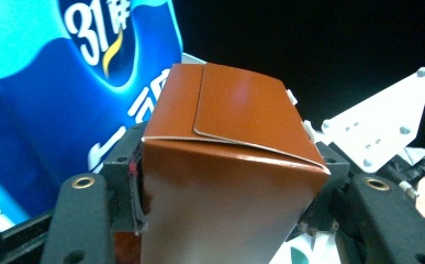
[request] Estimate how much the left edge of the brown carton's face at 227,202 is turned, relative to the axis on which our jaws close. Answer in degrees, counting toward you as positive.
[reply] -3
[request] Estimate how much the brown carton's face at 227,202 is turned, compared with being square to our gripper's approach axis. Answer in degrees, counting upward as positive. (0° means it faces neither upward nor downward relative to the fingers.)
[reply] -16
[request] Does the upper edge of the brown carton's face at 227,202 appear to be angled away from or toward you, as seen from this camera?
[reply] Toward.
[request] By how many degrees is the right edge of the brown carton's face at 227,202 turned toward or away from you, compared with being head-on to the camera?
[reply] Away by 4 degrees.
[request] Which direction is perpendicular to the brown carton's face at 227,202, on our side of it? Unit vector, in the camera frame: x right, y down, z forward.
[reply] [0.01, 0.56, -0.83]
